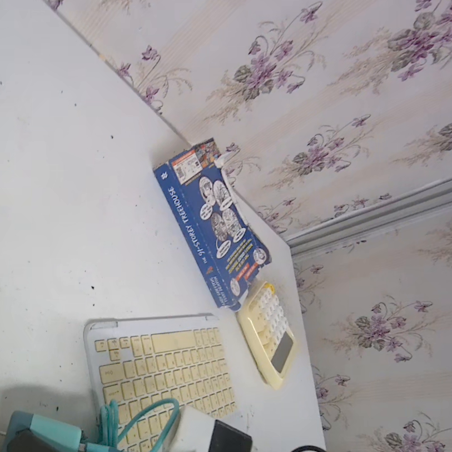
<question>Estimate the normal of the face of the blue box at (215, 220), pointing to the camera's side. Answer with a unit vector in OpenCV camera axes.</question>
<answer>(0.83, -0.32, -0.46)</answer>
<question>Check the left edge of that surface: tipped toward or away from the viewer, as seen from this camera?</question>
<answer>Toward.</answer>
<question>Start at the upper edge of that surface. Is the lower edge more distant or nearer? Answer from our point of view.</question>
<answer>Nearer.</answer>
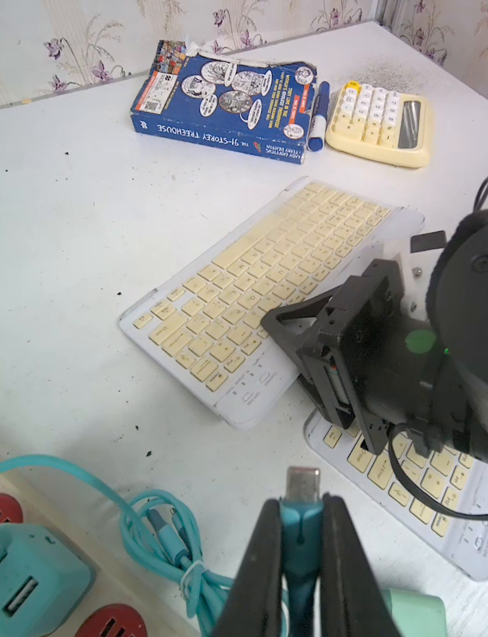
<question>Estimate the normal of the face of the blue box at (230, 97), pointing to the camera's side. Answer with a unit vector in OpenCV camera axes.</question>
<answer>(-0.06, -0.43, -0.90)</answer>
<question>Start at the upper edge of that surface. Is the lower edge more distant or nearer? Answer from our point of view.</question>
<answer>Nearer.</answer>
